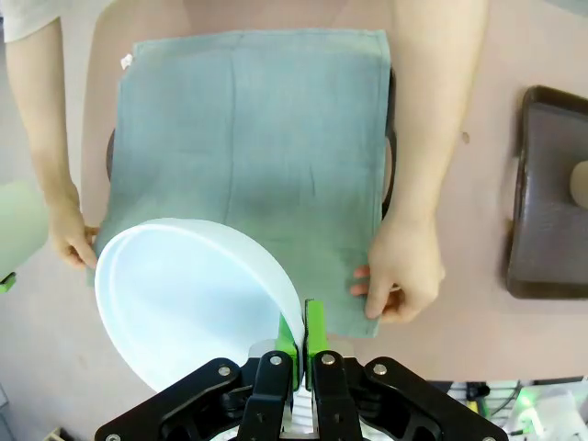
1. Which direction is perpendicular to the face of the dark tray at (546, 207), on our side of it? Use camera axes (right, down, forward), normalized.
(-0.29, 0.17, -0.94)
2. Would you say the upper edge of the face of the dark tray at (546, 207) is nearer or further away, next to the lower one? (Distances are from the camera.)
nearer
